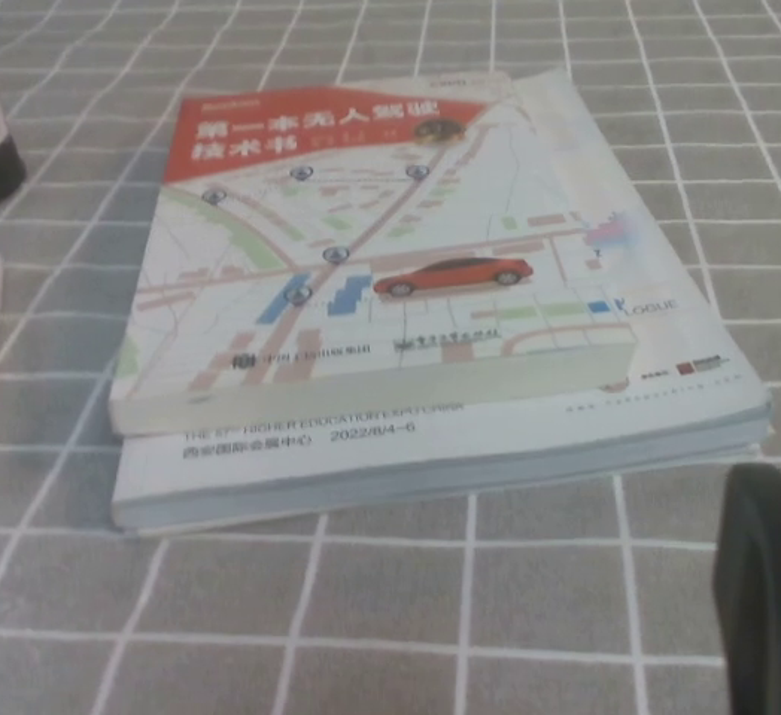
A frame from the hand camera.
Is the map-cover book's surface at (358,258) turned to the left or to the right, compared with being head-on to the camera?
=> To the left
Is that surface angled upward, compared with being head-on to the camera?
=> Yes
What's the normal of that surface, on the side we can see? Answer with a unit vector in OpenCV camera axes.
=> (-0.07, -0.77, -0.63)
